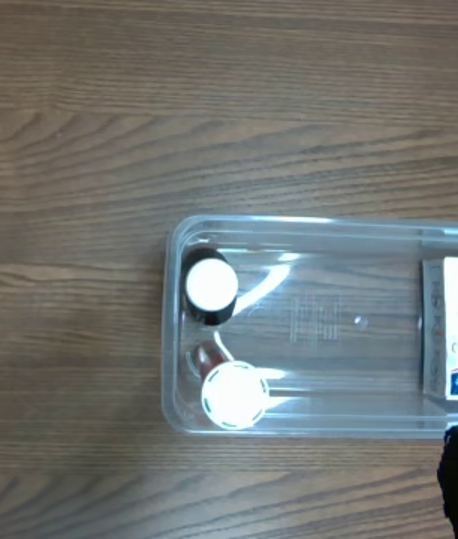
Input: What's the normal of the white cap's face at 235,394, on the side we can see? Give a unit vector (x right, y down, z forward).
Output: (0.10, -0.01, -0.99)
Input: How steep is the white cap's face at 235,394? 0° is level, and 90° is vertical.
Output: 4 deg
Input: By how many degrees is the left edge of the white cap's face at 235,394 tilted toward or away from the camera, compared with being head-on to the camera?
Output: 7 deg toward
